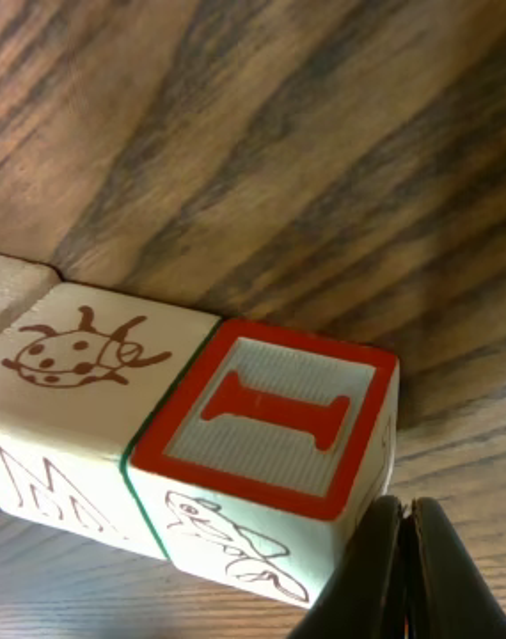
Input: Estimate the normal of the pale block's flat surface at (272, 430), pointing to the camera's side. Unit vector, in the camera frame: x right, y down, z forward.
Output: (-0.09, -0.70, -0.71)
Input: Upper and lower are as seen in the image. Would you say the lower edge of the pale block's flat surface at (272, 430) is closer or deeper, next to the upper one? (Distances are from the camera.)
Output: Closer
